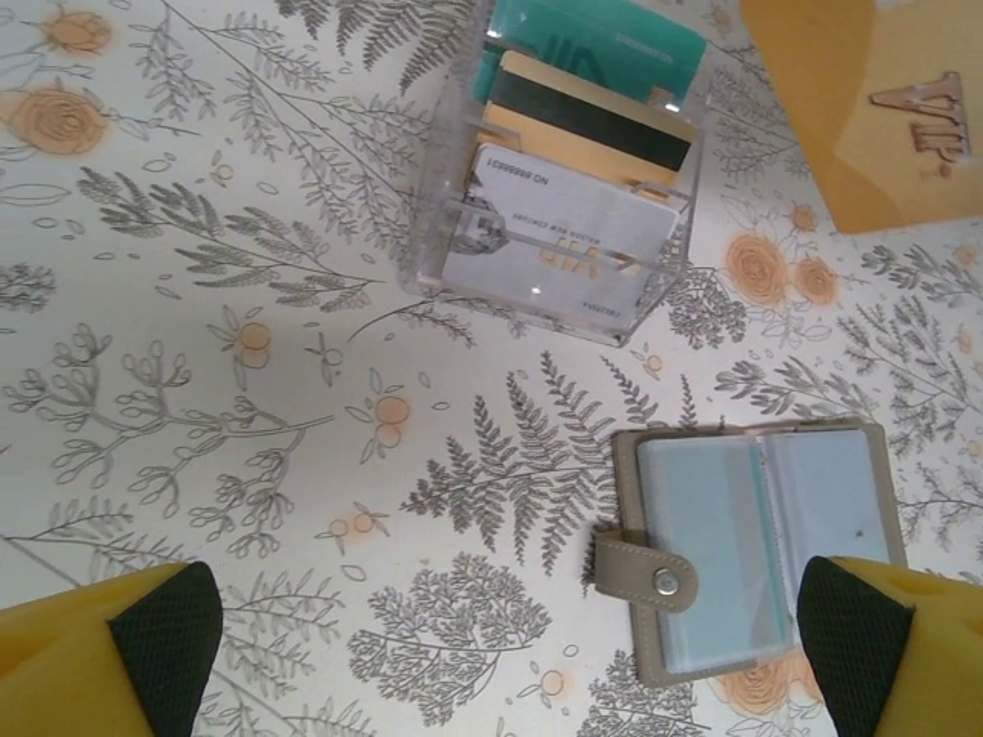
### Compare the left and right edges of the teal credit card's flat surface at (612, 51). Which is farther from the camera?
Right.

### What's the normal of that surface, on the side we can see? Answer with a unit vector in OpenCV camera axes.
(0.18, 0.43, -0.89)

